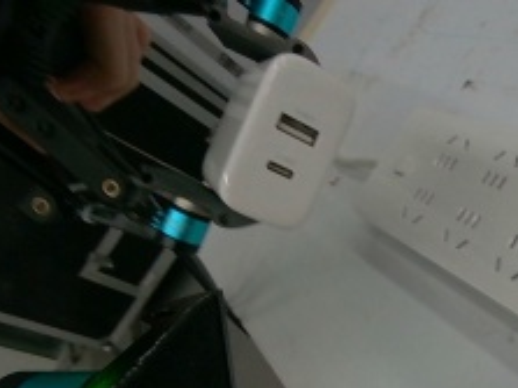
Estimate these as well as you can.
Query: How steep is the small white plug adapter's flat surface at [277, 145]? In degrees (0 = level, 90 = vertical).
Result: 72 degrees
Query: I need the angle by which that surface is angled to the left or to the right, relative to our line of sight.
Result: to the right by 6 degrees
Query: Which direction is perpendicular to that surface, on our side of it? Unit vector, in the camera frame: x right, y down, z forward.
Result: [0.08, 0.11, -0.99]
